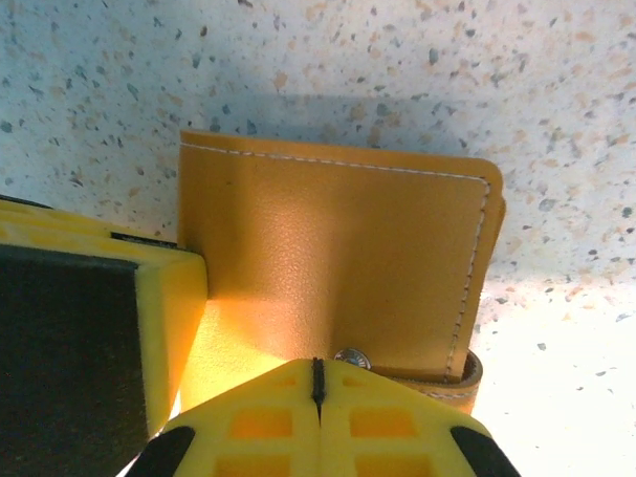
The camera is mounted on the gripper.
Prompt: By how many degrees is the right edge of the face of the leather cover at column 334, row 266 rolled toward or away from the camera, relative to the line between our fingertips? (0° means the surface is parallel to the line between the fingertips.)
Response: 11 deg toward

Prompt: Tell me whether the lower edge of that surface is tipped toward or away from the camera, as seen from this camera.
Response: away

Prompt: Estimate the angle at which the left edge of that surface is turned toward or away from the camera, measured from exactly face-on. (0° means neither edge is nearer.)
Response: 9 deg away

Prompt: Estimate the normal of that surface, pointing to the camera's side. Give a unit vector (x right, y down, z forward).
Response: [-0.19, 0.30, -0.94]

